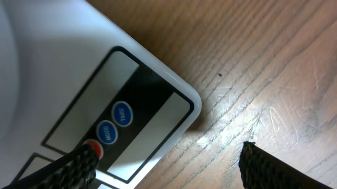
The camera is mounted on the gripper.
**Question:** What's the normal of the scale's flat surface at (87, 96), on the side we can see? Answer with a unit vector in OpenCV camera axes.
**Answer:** [0.18, 0.30, -0.94]

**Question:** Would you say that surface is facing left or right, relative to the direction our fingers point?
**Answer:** Right

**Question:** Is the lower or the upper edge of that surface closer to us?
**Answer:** Upper

